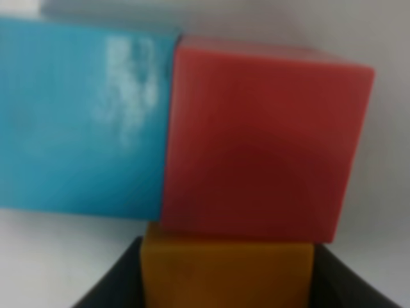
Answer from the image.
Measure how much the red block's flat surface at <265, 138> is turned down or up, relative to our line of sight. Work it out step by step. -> Normal (right, down, forward): (0.01, 0.33, -0.94)
Result: 17 deg down
